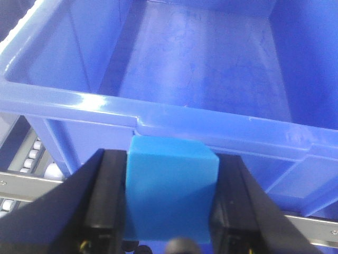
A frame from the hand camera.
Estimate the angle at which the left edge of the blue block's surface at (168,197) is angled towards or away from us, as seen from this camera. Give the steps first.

Normal (right, down, forward): x=0.07, y=0.33, z=-0.94
Result: 4° towards

